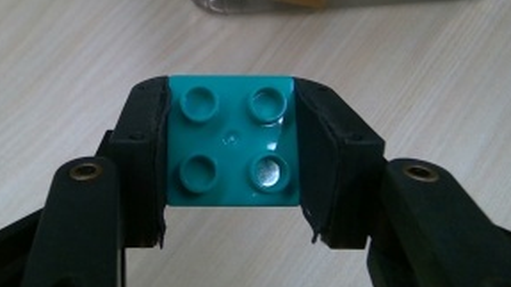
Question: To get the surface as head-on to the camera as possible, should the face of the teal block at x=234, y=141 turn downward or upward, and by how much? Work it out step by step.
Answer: Normal (right, down, forward): [0.16, -0.07, -0.98]
Result: Turn it 4 degrees down.

